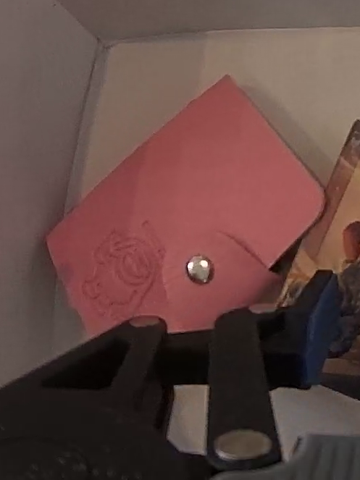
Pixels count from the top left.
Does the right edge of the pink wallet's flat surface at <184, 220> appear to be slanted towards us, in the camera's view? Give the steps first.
Normal (right, down, forward): (-0.46, -0.21, -0.86)
Result: Yes.

